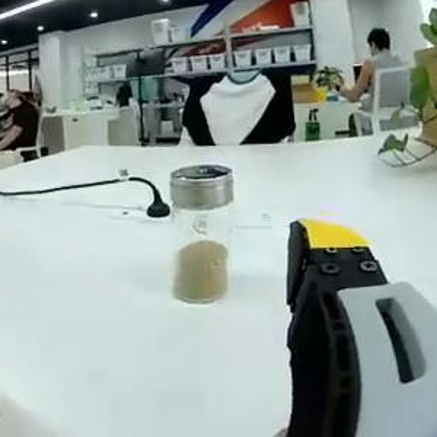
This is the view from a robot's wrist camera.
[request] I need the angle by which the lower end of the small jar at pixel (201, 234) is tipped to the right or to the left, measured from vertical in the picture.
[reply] 0°.
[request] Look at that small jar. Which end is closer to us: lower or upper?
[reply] Upper.
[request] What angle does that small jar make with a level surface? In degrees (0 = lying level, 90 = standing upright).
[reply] 89°.
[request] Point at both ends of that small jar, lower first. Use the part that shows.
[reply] (200, 302) and (201, 166)
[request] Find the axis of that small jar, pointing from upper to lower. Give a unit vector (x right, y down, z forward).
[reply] x=0.01, y=0.91, z=0.41
